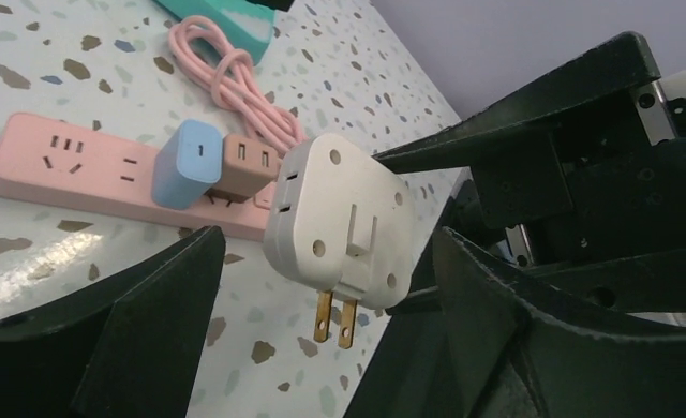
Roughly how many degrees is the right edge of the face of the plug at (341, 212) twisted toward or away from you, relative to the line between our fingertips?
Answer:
Away by 46 deg.
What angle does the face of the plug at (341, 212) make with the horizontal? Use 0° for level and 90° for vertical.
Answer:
14 deg.
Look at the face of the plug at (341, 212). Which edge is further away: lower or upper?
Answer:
Upper.
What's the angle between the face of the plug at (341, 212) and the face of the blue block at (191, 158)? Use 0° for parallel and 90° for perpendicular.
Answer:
12 deg.
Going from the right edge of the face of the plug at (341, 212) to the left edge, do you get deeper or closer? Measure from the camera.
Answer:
Closer.
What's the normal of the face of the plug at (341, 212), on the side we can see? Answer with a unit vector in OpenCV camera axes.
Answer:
[0.73, -0.19, -0.66]
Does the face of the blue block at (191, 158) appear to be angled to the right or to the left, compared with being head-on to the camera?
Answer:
Right.
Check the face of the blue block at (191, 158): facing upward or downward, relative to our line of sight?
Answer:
Up.
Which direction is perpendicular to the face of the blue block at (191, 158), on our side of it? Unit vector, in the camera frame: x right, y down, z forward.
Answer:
[0.66, -0.38, -0.65]
